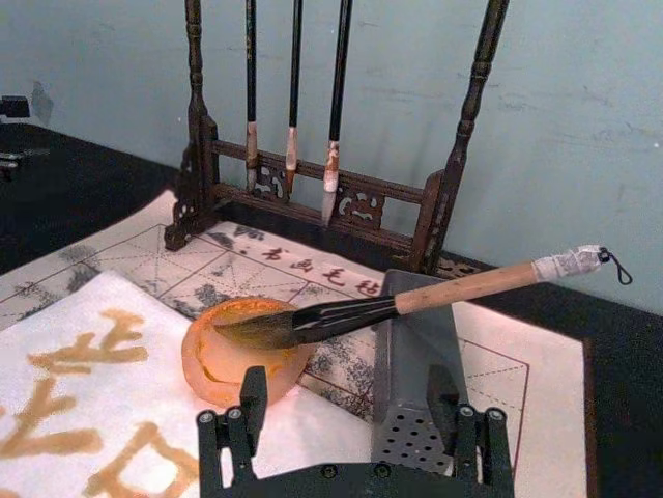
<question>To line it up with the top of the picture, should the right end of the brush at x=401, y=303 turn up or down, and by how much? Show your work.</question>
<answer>Ends: right x=608, y=254; left x=218, y=346
Result: turn it 13 degrees down</answer>
